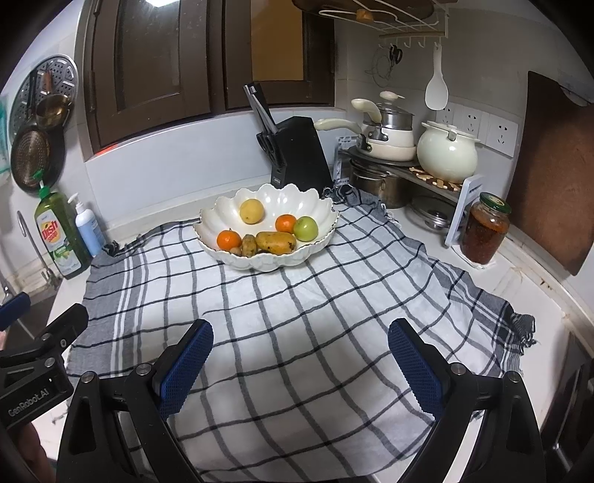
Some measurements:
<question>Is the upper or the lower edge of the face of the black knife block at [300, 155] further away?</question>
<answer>lower</answer>
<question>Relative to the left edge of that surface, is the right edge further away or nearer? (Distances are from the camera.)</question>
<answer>further away</answer>
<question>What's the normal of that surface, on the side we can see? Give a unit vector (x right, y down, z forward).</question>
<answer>[0.47, 0.46, -0.75]</answer>
